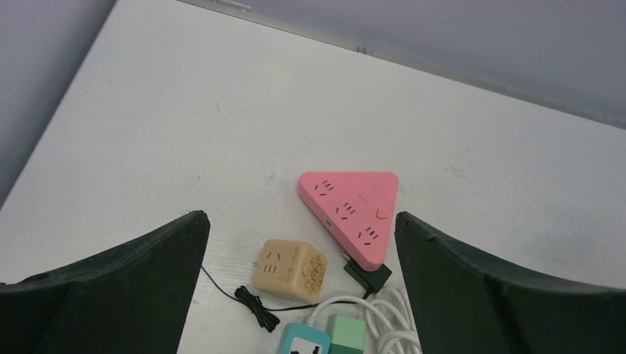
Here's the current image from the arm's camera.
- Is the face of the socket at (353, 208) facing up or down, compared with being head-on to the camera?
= Up
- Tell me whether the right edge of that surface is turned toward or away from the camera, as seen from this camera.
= Away from the camera
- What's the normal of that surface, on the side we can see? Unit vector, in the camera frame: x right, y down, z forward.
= [0.08, -0.54, -0.84]
